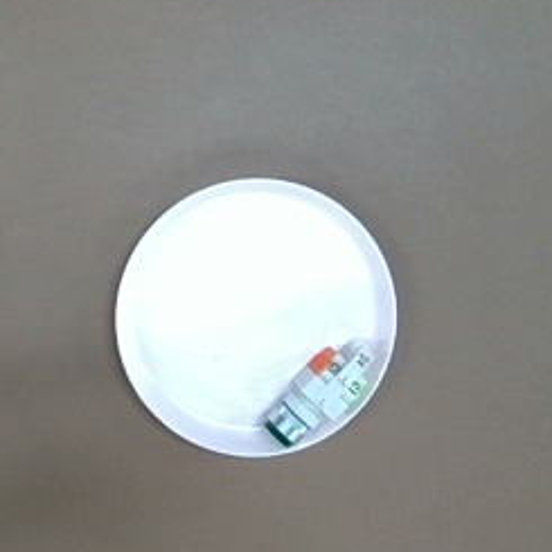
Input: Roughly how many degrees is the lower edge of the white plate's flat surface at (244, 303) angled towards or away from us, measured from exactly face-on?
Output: 6° away from us
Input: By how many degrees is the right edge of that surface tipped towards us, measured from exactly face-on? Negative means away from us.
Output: -7
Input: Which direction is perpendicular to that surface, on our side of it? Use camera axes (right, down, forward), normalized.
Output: x=0.15, y=0.08, z=-0.99
